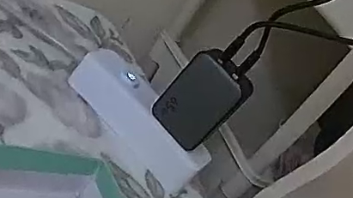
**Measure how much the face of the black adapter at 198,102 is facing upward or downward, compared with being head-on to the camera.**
13 degrees downward

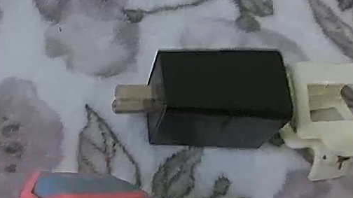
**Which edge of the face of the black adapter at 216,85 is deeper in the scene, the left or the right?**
the right edge

